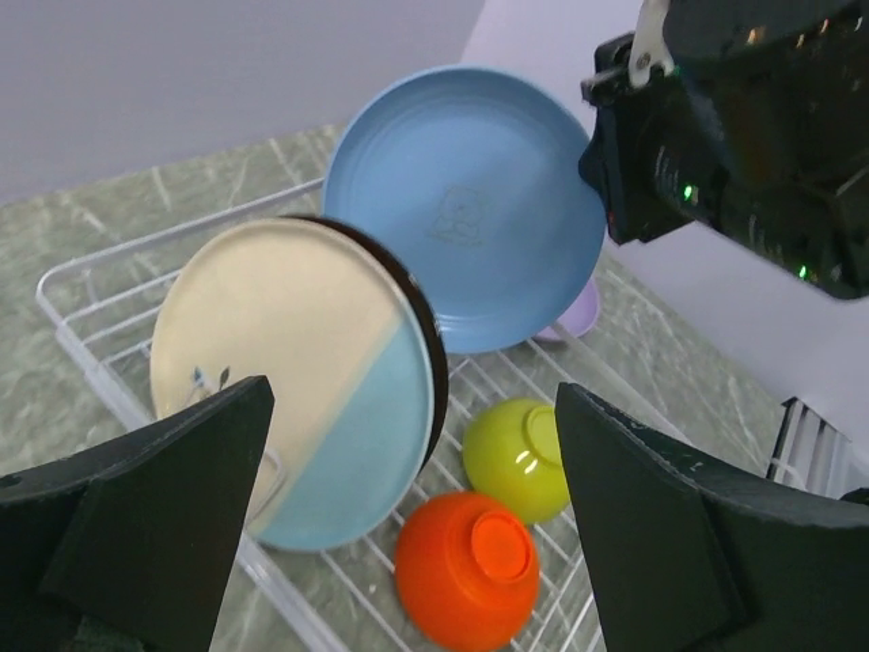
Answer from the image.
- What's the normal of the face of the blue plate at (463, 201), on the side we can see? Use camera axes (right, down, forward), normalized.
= x=-0.07, y=0.29, z=-0.96
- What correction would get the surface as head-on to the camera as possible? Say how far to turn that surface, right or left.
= turn it right by 1°
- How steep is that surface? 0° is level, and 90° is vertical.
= 61°
